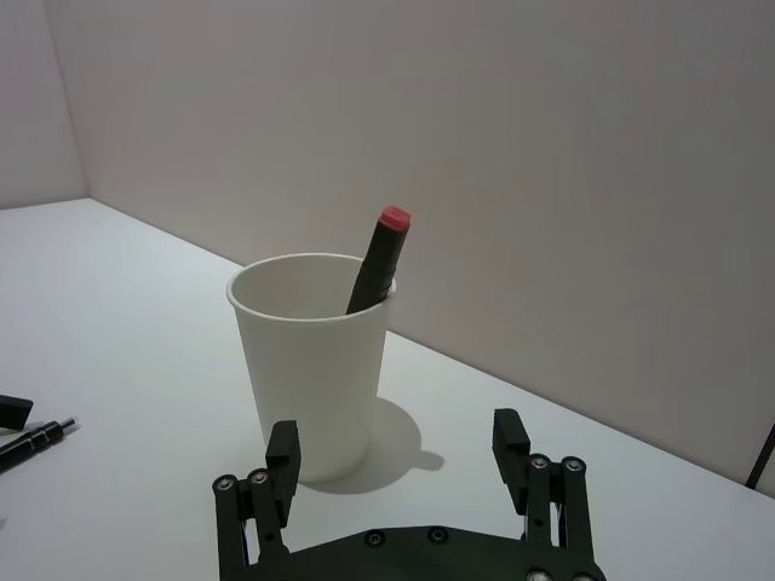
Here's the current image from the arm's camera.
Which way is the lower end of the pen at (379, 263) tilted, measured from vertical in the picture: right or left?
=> Left
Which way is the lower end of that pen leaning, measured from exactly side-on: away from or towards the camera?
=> Away
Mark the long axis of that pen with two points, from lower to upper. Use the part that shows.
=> (358, 317) and (401, 208)
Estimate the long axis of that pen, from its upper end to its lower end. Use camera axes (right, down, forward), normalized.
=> x=-0.34, y=0.80, z=0.49
